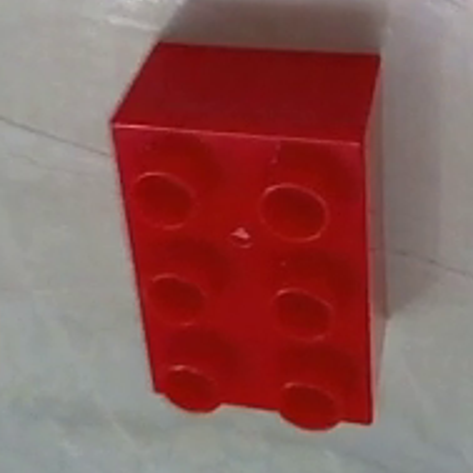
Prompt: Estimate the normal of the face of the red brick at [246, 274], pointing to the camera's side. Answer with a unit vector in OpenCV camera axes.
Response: x=-0.23, y=0.63, z=-0.74

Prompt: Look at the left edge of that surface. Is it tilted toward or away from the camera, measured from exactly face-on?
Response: away from the camera

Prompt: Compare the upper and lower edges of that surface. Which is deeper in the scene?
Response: the lower edge

